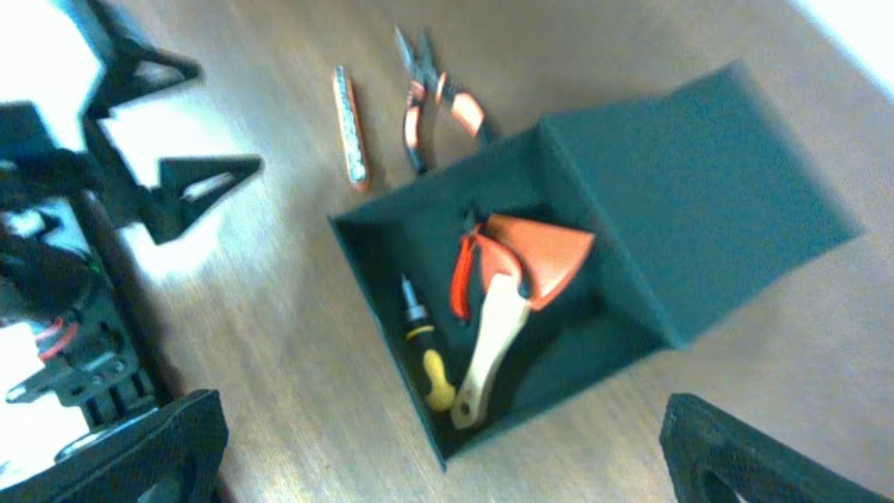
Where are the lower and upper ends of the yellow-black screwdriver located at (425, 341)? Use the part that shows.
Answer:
(448, 410) and (402, 275)
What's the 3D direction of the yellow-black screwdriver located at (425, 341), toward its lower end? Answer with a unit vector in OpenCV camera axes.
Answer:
[0.33, 0.83, -0.45]
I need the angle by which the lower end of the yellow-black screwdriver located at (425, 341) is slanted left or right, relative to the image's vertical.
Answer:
19 degrees right.
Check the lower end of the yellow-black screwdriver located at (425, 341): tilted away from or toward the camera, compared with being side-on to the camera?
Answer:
Toward.
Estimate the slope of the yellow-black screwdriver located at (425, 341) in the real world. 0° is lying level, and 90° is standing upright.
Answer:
13 degrees.
